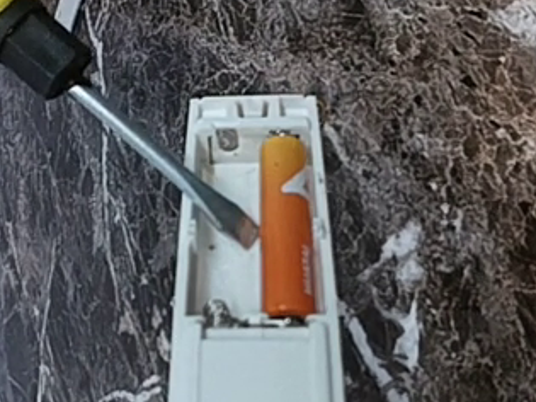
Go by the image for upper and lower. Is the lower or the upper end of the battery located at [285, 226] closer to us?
The lower end
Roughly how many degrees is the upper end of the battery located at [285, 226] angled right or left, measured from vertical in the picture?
Left by 3°
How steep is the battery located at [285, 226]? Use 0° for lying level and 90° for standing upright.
22°
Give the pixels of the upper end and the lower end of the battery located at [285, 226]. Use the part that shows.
[280, 135] and [290, 318]
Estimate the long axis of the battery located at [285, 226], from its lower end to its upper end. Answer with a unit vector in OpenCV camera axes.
(-0.03, -0.80, 0.60)
